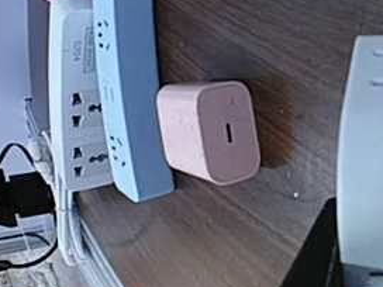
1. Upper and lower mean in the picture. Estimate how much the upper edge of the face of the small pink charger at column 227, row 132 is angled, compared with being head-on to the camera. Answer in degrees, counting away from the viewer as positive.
-5
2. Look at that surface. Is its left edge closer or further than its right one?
closer
